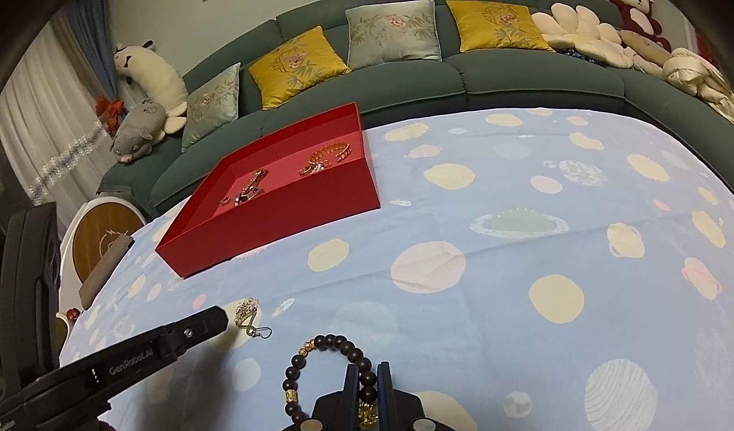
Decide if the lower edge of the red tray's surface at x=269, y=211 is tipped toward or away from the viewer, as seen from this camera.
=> away
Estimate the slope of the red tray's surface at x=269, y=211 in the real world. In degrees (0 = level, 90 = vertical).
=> 89°
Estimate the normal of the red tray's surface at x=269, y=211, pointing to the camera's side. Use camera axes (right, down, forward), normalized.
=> x=0.07, y=0.57, z=-0.82
